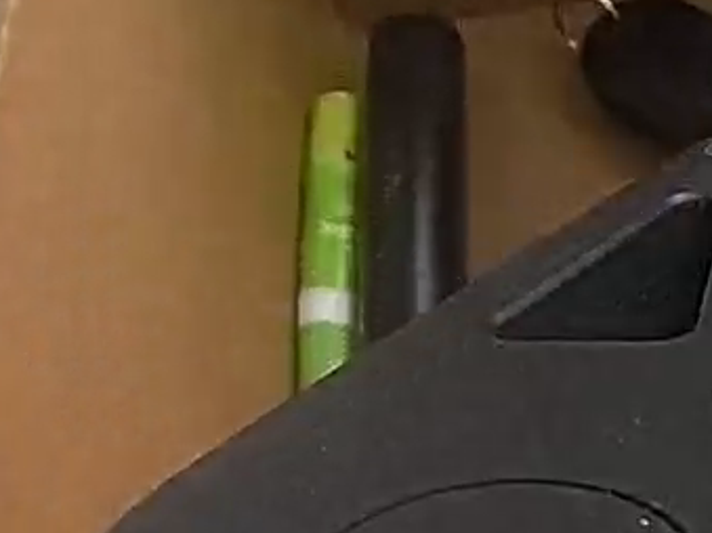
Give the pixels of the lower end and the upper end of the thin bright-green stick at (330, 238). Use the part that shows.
(335, 392) and (333, 83)

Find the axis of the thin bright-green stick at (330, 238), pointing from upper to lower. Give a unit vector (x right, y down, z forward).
(-0.04, 0.85, -0.52)

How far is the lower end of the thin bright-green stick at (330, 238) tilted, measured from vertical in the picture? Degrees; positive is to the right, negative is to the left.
0

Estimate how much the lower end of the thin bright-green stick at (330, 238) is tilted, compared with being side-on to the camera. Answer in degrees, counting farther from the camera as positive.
-33

